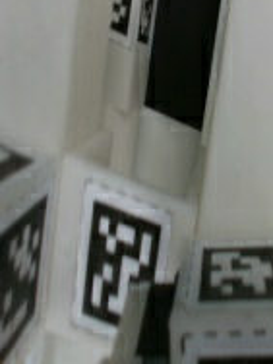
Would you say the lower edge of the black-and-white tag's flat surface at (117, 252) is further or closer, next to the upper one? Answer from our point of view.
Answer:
further
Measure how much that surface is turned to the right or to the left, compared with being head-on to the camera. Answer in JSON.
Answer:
{"direction": "left", "degrees": 14}
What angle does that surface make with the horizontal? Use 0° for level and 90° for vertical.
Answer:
4 deg
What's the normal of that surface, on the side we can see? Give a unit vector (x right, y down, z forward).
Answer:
x=-0.19, y=0.16, z=-0.97
